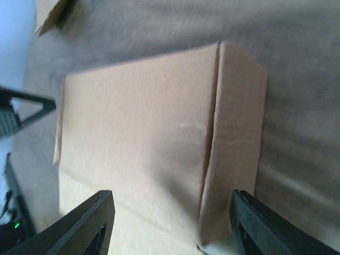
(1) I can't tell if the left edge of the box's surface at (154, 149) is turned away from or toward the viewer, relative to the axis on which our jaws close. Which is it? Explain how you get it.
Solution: Normal (right, down, forward): [-0.68, -0.03, -0.73]
Line between the fingertips: [1.00, 0.00, -0.01]
Result: away
